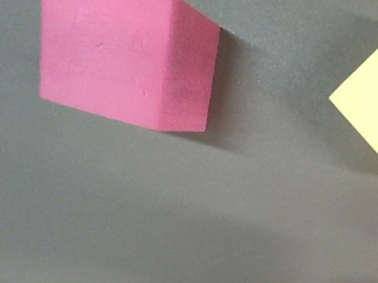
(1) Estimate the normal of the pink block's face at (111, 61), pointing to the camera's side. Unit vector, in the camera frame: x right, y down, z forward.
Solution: (-0.39, 0.04, -0.92)
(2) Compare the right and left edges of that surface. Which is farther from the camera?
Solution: The left edge.
